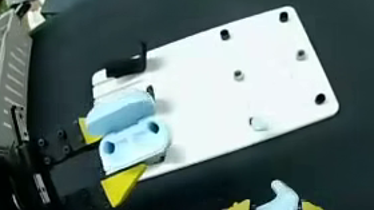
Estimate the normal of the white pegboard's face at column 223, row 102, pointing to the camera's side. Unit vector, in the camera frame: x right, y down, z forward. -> x=-0.28, y=-0.29, z=-0.91
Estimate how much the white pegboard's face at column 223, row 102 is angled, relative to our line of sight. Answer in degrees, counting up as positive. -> 18
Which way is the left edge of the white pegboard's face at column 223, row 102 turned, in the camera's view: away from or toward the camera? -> Away
